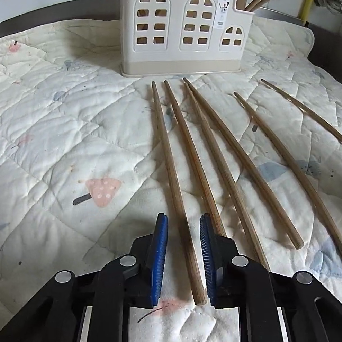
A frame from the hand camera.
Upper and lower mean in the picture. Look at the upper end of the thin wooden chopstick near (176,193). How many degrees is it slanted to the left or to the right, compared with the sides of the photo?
Left by 12 degrees.
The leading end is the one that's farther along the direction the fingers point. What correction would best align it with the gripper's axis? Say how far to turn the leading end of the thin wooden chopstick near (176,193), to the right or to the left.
Turn it right by 14 degrees.
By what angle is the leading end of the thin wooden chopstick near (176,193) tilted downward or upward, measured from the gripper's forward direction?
Up by 36 degrees.
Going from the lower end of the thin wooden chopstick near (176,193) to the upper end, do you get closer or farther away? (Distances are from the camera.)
Farther away.
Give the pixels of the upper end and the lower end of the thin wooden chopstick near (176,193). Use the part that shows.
(153,81) and (201,304)
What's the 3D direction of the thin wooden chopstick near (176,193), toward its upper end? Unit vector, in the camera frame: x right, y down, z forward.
(-0.16, -0.78, 0.61)
